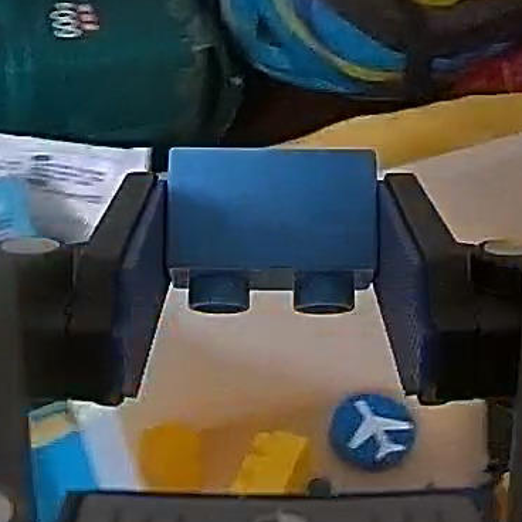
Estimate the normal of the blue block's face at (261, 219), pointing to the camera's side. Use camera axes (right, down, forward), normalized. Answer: x=0.03, y=-0.07, z=-1.00
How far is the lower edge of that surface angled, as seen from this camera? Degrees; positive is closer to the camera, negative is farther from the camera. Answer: 7
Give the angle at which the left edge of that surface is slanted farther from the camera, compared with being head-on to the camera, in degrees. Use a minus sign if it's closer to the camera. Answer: -2
